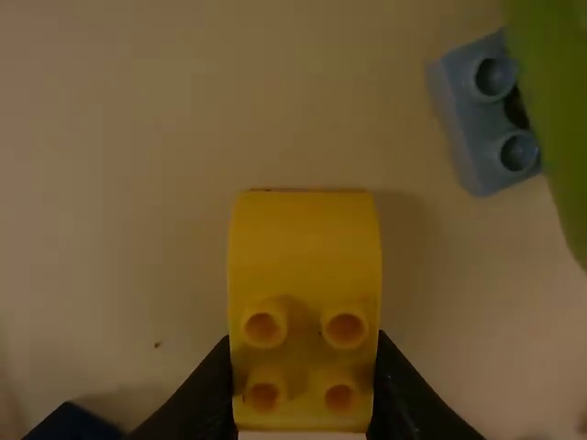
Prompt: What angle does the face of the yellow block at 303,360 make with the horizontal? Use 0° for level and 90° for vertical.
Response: 4°

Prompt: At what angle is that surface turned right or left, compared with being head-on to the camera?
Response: 0°

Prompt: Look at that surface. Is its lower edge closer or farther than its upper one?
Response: Farther

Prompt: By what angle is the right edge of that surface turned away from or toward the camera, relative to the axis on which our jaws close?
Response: 0°

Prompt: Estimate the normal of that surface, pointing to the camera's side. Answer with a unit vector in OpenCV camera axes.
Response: x=-0.02, y=0.15, z=-0.99

